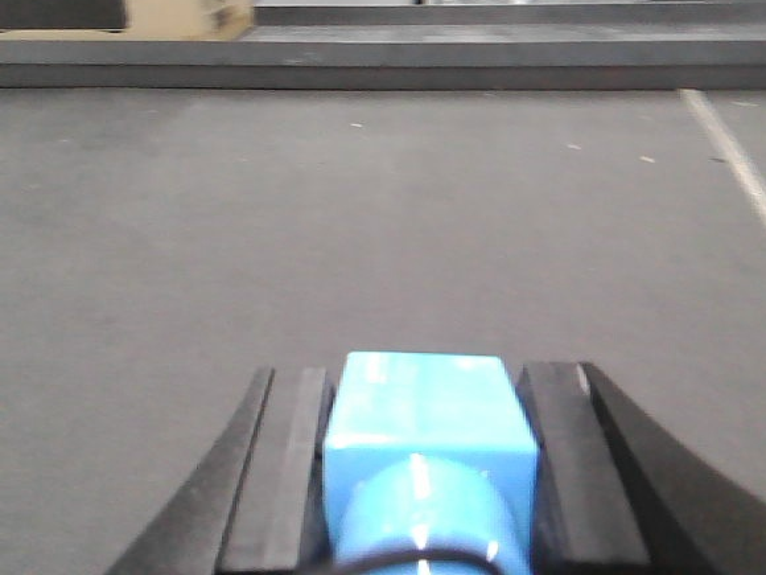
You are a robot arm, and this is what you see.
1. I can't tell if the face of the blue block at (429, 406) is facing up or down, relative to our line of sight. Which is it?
Up.
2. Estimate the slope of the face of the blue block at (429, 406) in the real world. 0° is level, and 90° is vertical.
19°.
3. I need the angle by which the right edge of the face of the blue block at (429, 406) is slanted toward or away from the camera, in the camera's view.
Away by 3°.
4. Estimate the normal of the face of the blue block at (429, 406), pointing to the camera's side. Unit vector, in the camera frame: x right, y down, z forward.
x=0.00, y=-0.92, z=-0.39
